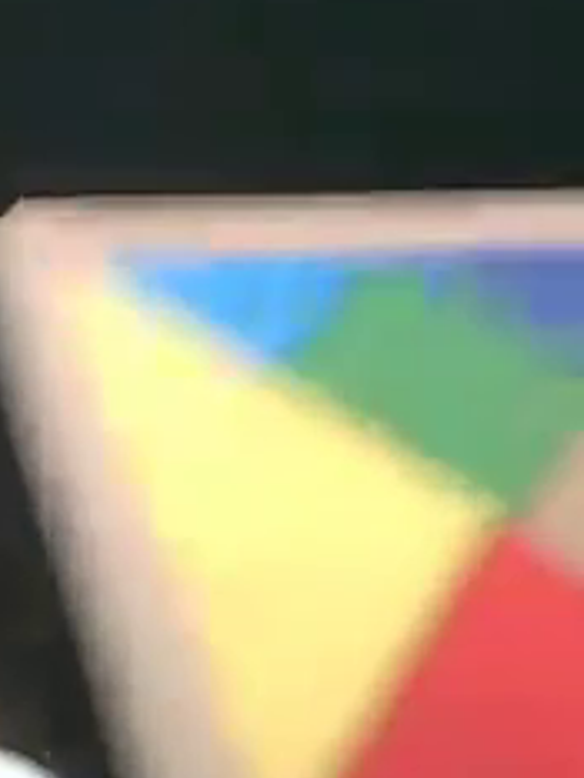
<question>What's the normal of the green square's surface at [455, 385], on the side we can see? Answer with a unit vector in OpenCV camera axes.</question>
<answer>x=0.33, y=-0.52, z=-0.79</answer>
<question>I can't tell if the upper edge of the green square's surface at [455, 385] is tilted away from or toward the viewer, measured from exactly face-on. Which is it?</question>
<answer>away</answer>
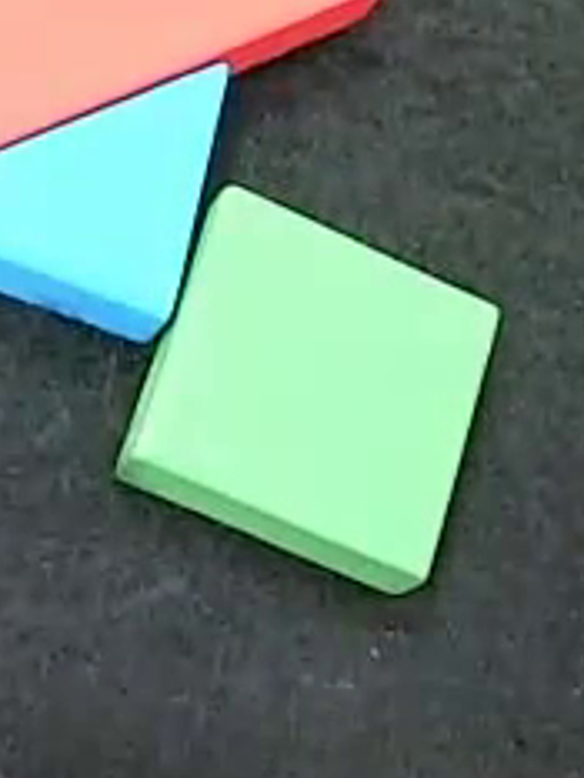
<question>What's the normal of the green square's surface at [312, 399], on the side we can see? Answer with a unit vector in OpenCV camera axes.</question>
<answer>x=0.37, y=-0.36, z=-0.85</answer>
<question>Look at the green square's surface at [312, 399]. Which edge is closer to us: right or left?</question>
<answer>left</answer>
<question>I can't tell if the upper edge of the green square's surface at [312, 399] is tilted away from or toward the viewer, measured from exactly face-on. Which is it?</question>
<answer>away</answer>
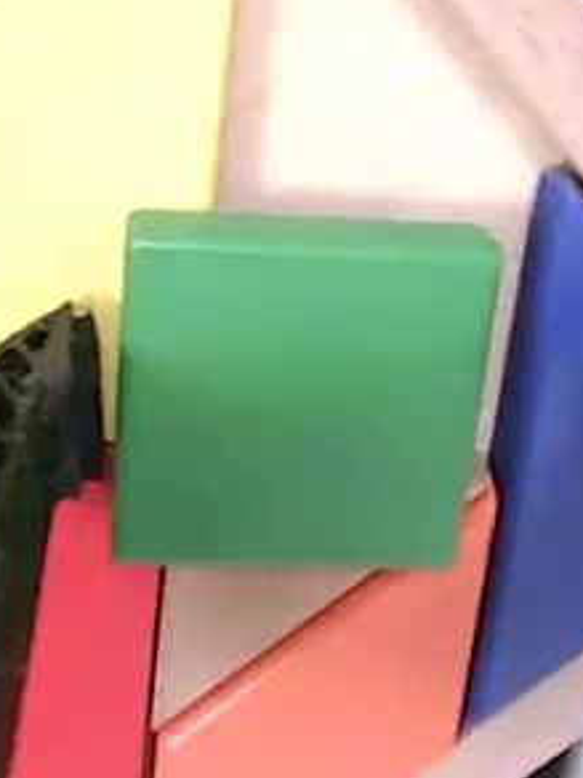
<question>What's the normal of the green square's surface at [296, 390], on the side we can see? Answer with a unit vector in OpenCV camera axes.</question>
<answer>x=0.08, y=0.47, z=-0.88</answer>
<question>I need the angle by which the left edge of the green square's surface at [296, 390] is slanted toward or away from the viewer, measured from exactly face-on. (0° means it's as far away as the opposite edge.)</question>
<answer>toward by 6°</answer>
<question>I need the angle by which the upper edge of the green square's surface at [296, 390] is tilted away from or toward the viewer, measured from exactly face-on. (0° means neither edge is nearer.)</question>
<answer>toward by 28°</answer>
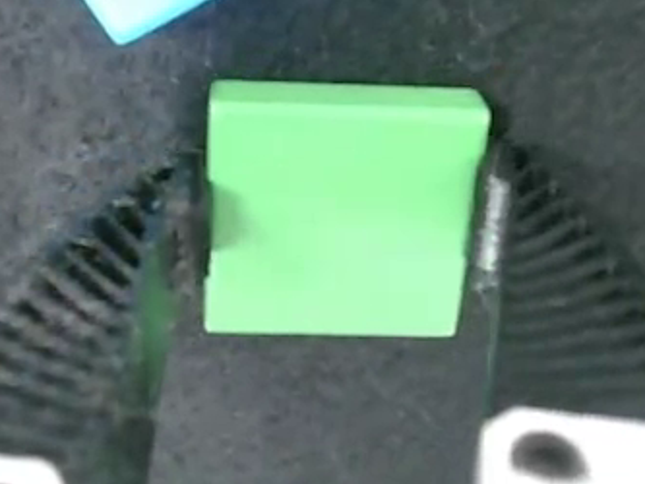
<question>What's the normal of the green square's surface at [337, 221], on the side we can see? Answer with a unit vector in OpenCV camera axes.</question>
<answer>x=0.02, y=0.59, z=-0.80</answer>
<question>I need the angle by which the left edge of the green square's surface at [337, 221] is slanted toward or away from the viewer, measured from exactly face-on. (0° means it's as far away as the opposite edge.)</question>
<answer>toward by 2°</answer>
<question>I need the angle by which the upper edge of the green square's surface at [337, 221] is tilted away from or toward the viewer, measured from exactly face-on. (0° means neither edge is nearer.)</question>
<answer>toward by 35°</answer>
